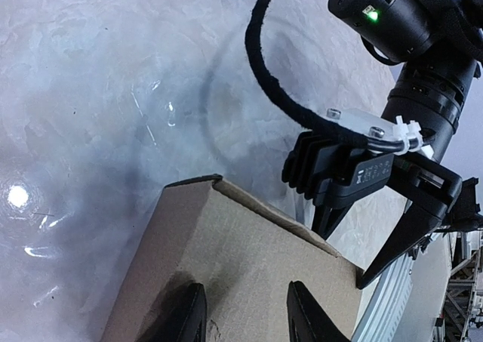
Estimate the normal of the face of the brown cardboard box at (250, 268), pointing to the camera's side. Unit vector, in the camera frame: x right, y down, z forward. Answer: (0.61, -0.08, -0.79)
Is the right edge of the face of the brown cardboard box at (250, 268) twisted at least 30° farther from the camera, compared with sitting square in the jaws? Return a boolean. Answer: True
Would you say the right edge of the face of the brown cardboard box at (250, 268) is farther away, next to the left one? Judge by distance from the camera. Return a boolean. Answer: True
